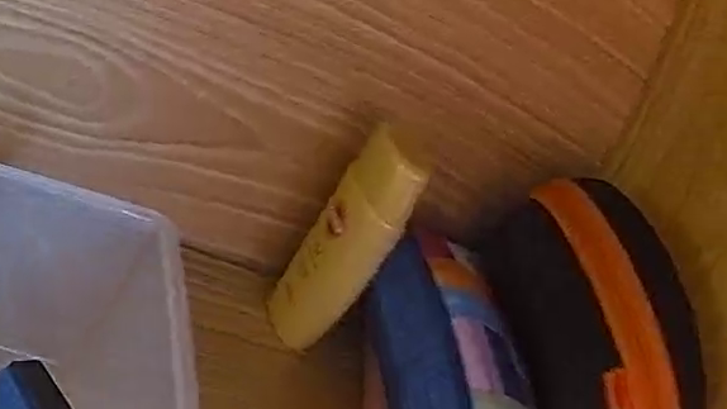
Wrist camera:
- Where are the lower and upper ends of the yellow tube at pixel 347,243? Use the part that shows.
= 279,342 and 408,140
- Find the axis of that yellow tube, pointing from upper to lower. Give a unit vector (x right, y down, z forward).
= [-0.52, 0.76, 0.40]
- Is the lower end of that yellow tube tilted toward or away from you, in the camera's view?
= away
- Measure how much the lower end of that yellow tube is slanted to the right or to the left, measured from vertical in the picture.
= left by 33 degrees
